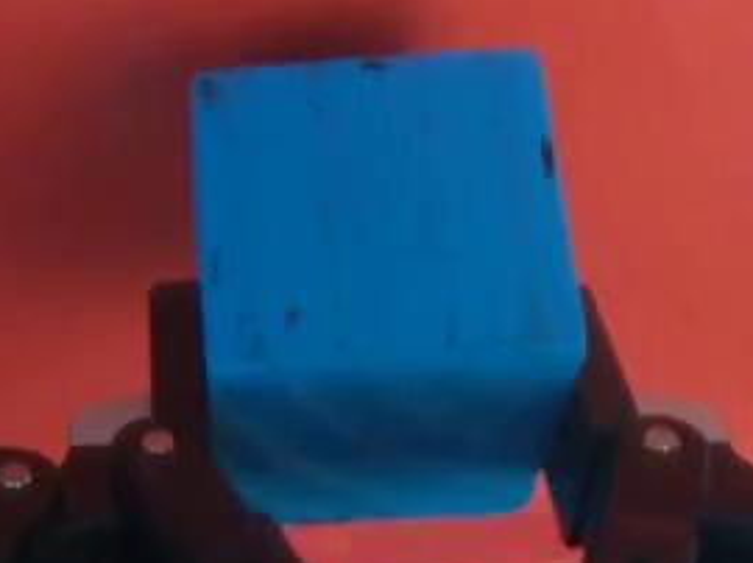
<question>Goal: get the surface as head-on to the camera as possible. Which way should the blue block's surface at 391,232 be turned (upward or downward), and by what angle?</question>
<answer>Turn it down by 43 degrees.</answer>
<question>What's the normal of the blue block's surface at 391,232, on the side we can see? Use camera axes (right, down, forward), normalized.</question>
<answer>x=-0.02, y=-0.66, z=-0.75</answer>
